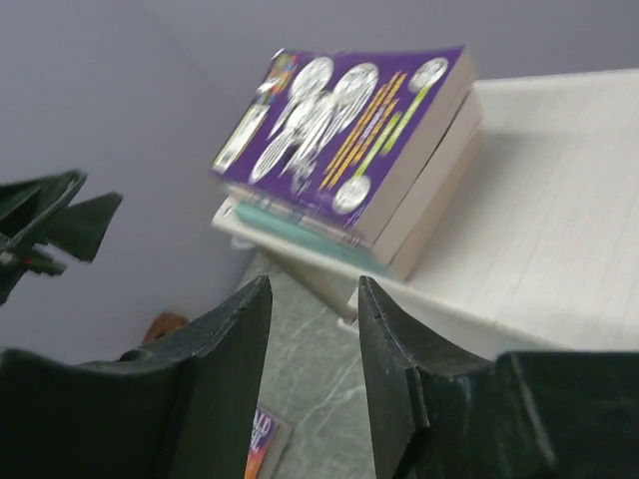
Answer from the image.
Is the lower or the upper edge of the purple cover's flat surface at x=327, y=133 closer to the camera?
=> Lower.
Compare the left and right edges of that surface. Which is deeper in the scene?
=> Left.
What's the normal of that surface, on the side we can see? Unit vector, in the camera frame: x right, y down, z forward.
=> [-0.58, -0.43, -0.69]
